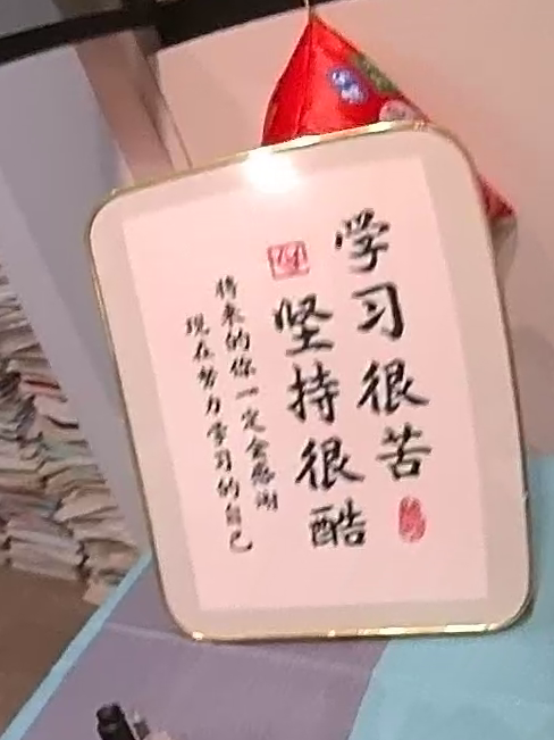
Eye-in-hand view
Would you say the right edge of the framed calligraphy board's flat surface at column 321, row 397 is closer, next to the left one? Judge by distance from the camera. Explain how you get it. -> Normal (right, down, forward): x=-0.23, y=0.04, z=-0.97
Result: Yes
